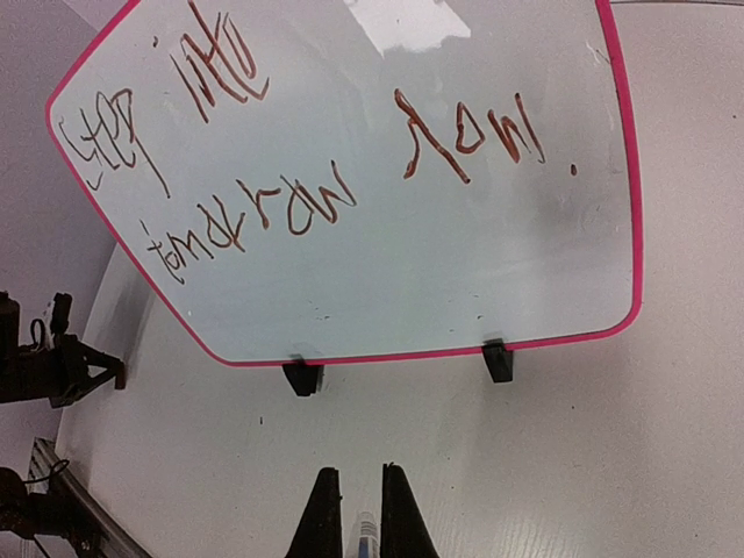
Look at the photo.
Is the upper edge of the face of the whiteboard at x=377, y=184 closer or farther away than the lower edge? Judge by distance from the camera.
closer
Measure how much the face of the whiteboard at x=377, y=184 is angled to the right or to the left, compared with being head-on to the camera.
15° to the left
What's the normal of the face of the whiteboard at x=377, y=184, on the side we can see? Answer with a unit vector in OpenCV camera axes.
[-0.23, 0.67, -0.70]
